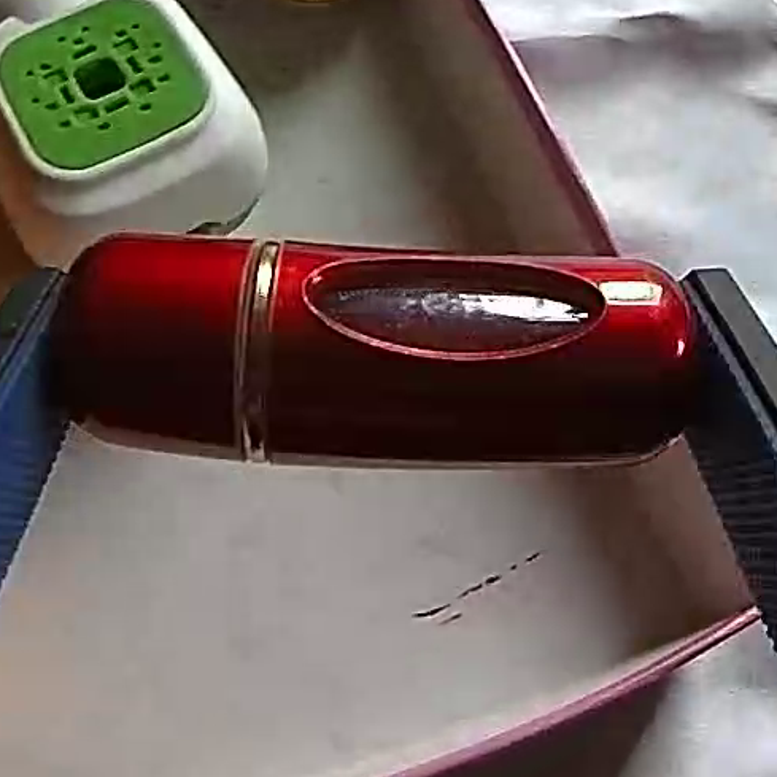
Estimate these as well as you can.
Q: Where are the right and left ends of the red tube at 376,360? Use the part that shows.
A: 697,366 and 56,328
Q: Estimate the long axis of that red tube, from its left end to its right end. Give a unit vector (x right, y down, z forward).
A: x=1.00, y=0.06, z=0.06
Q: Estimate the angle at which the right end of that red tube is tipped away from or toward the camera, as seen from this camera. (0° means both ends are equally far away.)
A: 3 degrees away from the camera
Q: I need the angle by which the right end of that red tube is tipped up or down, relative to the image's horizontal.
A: 3 degrees down
